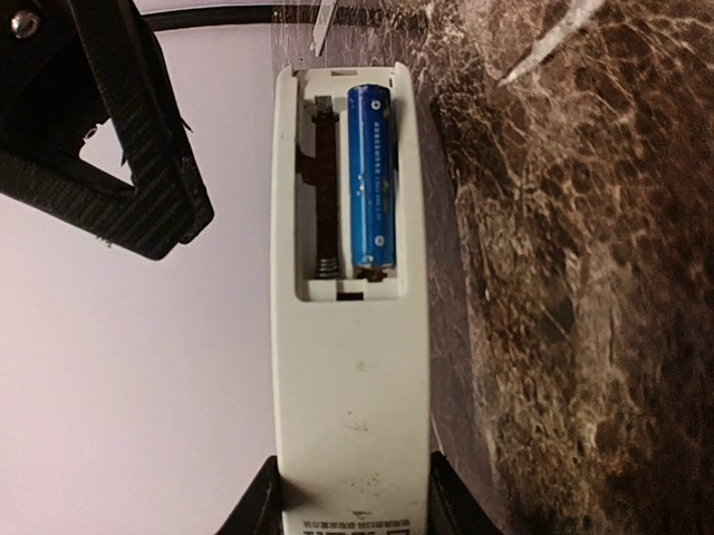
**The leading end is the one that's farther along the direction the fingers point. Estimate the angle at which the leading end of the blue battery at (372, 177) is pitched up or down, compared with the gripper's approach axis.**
67° up

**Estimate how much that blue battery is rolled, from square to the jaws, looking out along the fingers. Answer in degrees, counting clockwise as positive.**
0

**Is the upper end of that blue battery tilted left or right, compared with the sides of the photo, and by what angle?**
2° left

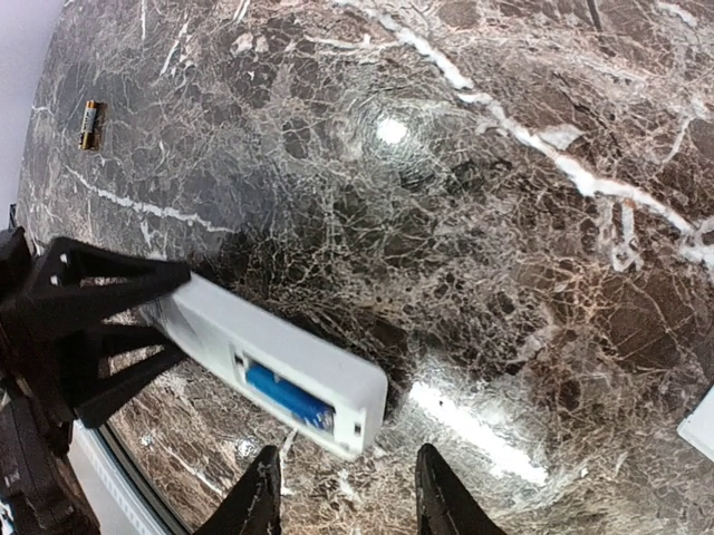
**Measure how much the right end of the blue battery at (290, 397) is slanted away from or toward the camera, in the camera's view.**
27° toward the camera

